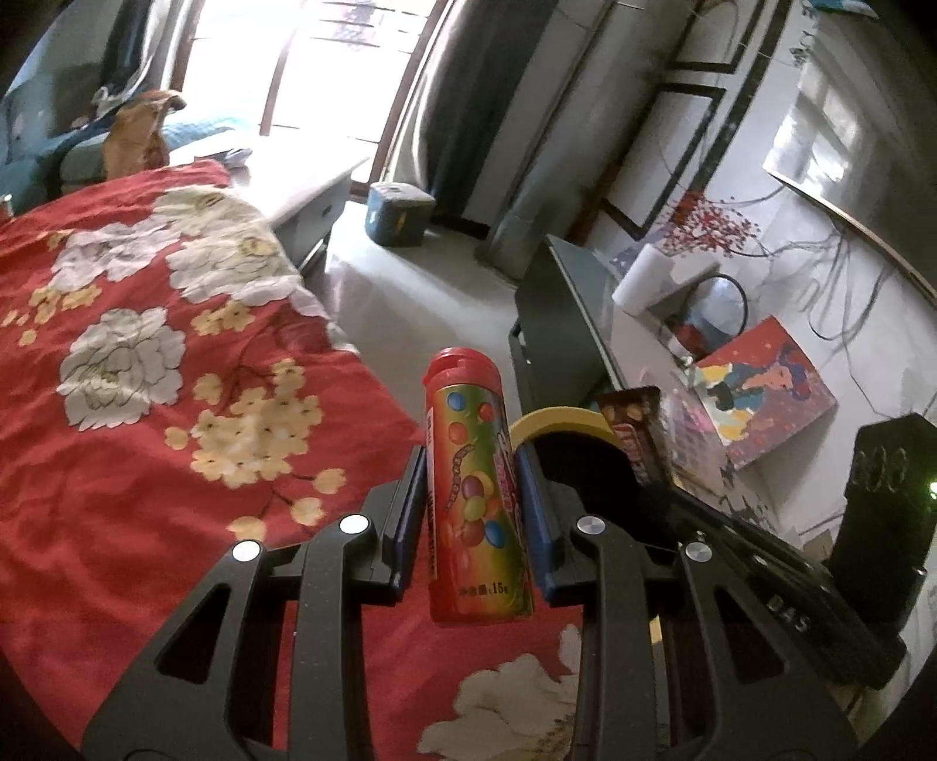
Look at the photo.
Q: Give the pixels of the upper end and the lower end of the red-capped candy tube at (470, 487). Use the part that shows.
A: (457, 347) and (485, 624)
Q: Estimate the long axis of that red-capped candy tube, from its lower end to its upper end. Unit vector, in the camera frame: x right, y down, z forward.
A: [-0.09, -0.82, 0.56]
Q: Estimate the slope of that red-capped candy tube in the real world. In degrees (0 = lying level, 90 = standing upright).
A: 10 deg
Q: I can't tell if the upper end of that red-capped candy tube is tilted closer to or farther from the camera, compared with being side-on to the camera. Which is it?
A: farther from the camera
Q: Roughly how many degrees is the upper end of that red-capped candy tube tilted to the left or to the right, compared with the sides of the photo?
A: to the left by 6 deg
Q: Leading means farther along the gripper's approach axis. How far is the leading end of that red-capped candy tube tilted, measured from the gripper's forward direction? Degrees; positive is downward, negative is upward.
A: -39
